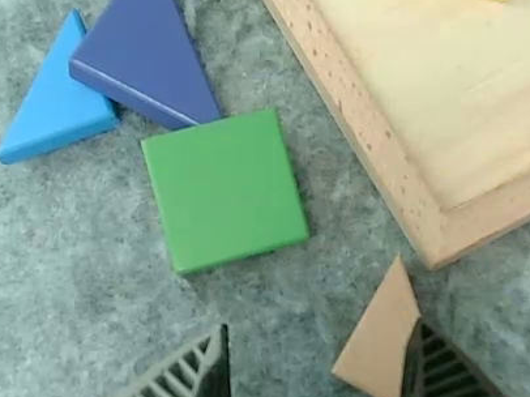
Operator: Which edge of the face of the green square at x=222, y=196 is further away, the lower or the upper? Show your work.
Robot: Normal (right, down, forward): [0.00, -0.20, -0.98]
Result: upper
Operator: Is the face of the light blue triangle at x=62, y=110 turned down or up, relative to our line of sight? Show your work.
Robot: Normal (right, down, forward): [-0.04, -0.36, -0.93]
Result: up
